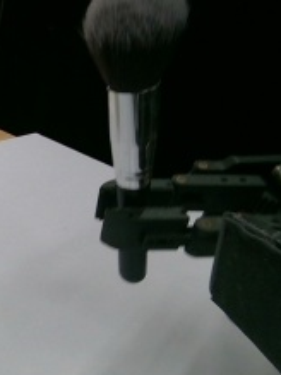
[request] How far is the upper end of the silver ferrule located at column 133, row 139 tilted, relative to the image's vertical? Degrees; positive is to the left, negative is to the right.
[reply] -1
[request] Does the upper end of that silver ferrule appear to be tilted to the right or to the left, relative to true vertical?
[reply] To the left
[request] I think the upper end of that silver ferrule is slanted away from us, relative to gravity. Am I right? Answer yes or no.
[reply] No
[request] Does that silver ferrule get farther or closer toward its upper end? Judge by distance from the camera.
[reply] Closer
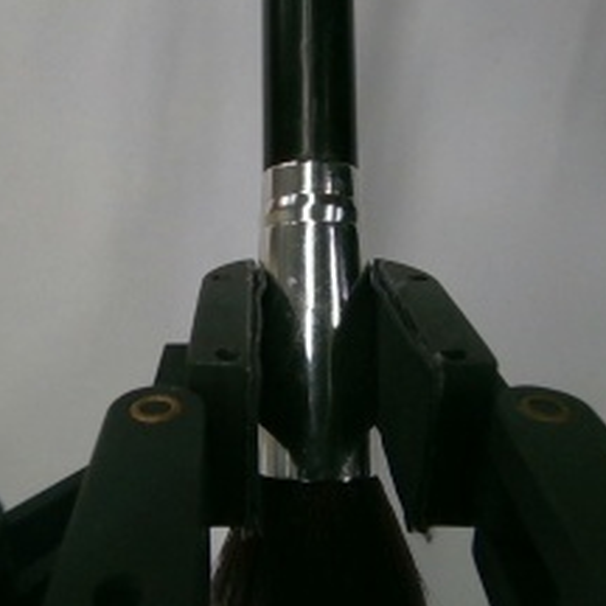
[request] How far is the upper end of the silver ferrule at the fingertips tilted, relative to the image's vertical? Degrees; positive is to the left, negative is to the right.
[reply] -1
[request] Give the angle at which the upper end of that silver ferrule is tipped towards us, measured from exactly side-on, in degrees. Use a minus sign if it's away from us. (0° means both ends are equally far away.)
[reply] 0
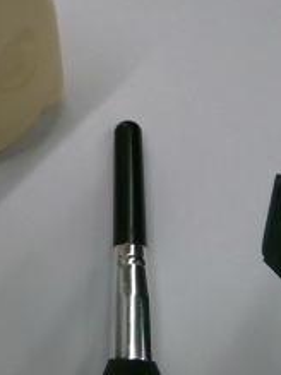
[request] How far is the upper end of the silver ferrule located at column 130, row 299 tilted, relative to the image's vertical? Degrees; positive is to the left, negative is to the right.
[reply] 2
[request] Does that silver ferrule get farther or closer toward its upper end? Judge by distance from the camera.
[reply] Farther
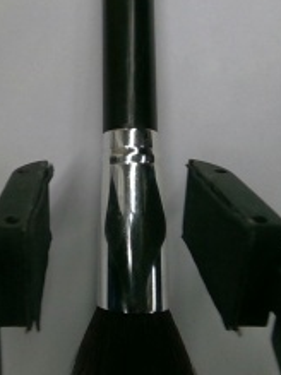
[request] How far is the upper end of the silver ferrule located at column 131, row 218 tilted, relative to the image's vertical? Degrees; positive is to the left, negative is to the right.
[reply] 2
